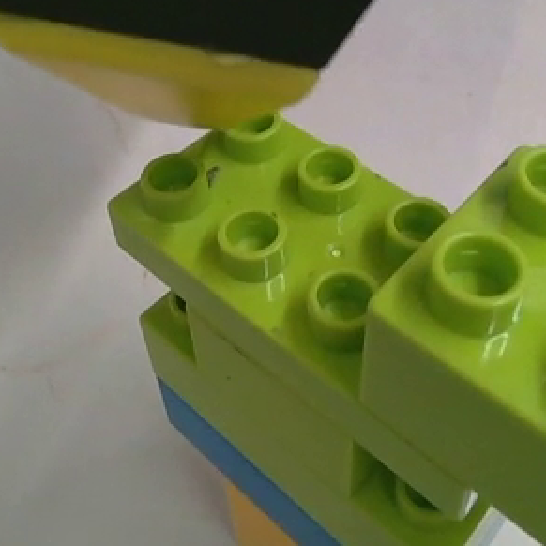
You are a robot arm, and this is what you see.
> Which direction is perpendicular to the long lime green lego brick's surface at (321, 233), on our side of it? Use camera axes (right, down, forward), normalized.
[-0.12, -0.54, -0.83]
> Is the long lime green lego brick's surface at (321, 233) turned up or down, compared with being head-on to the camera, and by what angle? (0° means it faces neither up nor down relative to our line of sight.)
36 degrees up
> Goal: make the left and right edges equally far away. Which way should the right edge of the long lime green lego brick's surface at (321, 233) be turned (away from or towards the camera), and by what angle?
turn it 5 degrees away from the camera
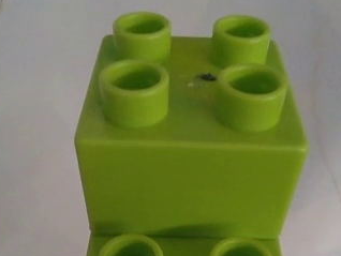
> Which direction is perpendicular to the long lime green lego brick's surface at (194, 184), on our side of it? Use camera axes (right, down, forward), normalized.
[-0.06, 0.54, -0.84]
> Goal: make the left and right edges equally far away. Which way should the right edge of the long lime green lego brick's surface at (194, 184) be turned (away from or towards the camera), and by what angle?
turn it 1 degree away from the camera
